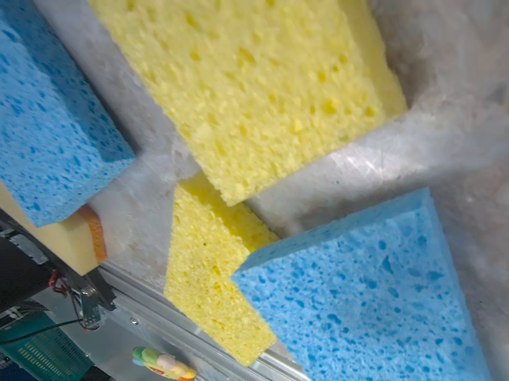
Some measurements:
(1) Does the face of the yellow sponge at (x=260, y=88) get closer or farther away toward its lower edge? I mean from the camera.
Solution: farther away
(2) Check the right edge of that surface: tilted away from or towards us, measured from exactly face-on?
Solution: towards
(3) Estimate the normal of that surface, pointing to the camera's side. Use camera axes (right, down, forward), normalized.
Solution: [-0.67, 0.42, -0.61]
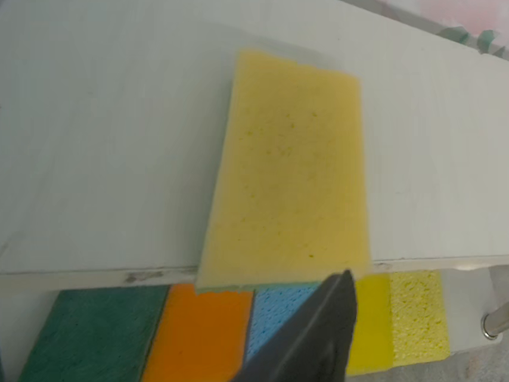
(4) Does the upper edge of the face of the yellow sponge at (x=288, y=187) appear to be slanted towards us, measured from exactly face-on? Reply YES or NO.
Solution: NO
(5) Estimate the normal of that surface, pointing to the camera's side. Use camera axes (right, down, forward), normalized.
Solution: [0.23, -0.43, -0.87]
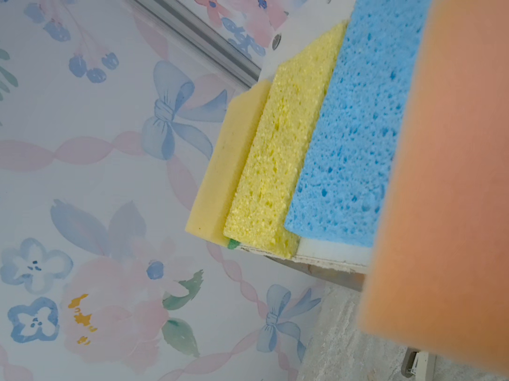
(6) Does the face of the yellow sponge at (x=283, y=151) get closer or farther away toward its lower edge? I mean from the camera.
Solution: closer
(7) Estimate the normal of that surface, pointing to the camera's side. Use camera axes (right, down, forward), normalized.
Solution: [-0.84, -0.39, -0.37]
